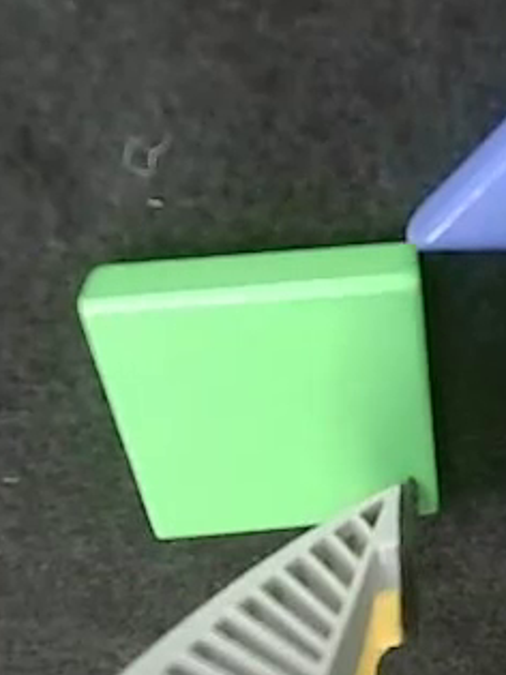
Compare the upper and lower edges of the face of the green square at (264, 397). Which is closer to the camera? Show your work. Normal (right, down, forward): [-0.15, 0.56, -0.82]
Result: The upper edge.
